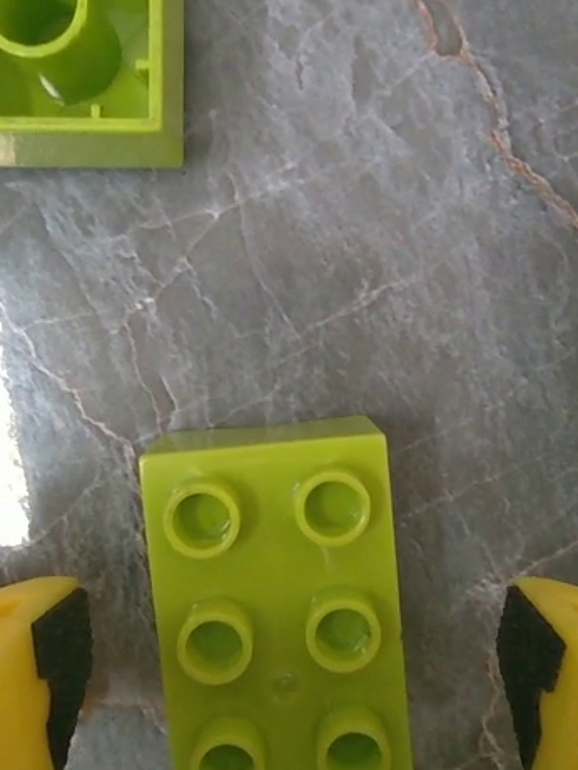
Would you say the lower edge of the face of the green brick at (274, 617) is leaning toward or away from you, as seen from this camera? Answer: Away.
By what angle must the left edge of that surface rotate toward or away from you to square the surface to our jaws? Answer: Turn it 2 degrees away from me.
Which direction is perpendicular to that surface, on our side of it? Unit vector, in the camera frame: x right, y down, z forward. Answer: x=0.03, y=0.12, z=-0.99
